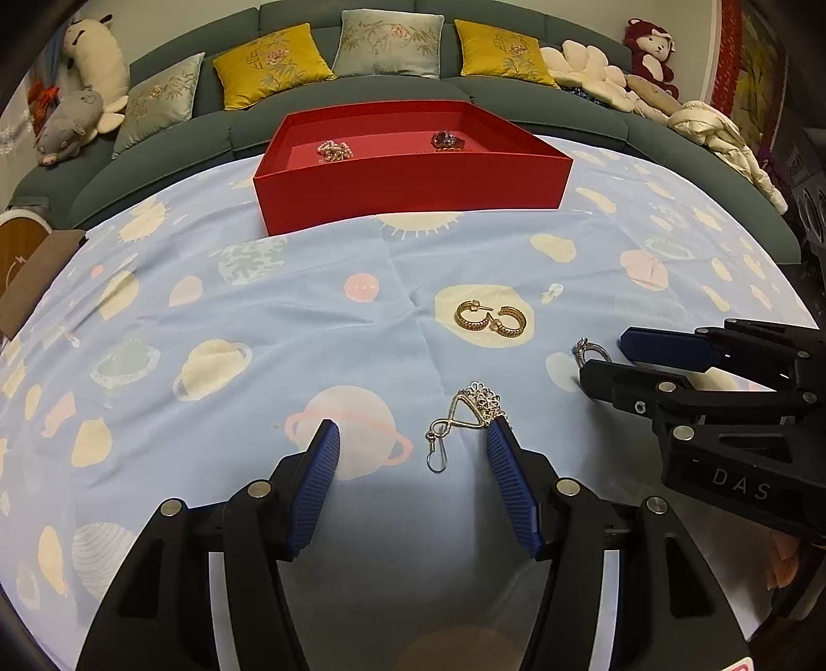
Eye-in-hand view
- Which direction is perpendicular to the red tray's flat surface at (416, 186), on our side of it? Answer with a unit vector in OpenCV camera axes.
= x=0.24, y=0.76, z=-0.61
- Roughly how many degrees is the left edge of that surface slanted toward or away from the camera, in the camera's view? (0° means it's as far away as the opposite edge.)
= Toward by 16°
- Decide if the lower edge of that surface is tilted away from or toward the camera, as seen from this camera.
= Away
